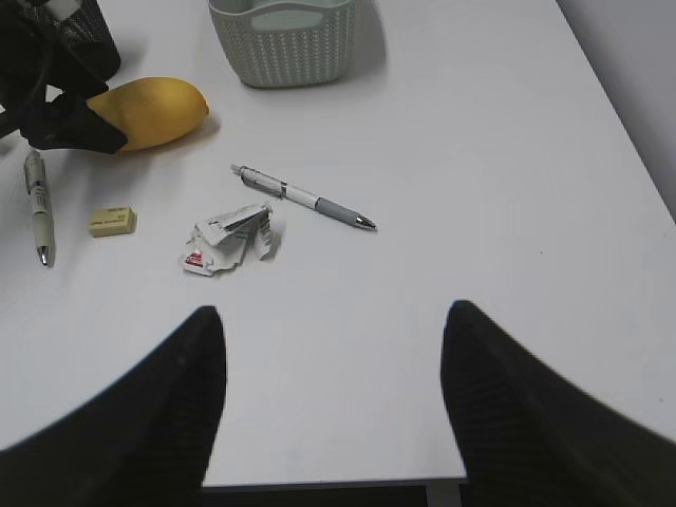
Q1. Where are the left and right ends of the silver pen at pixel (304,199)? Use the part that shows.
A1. (230,168) and (377,228)

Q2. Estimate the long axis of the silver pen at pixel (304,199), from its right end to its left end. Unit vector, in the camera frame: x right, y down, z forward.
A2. x=-0.87, y=-0.38, z=0.31

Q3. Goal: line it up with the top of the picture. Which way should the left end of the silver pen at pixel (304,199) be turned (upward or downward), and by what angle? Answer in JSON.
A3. {"turn": "down", "degrees": 22}

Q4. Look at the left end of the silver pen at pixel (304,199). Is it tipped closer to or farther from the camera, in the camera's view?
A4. farther

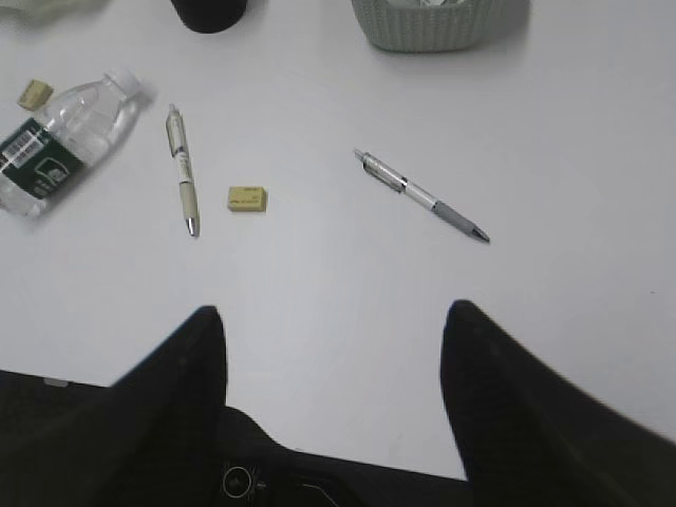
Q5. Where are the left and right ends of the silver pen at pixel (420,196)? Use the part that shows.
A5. (353,152) and (489,241)

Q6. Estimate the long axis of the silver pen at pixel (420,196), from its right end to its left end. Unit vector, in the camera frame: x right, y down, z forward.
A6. x=-0.77, y=-0.57, z=0.29

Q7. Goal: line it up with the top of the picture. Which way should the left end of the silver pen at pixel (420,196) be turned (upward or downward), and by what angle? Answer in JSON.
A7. {"turn": "down", "degrees": 33}

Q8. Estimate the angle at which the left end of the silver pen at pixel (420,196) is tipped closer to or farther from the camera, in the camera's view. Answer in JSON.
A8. {"direction": "farther", "degrees": 13}

